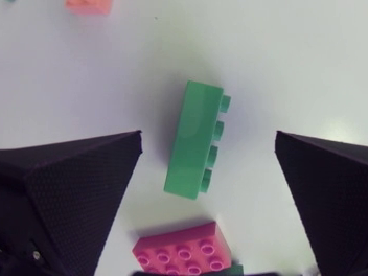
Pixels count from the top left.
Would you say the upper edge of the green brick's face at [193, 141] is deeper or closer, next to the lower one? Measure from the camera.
closer
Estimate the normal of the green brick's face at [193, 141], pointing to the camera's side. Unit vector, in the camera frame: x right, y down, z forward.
(-0.17, 0.17, -0.97)
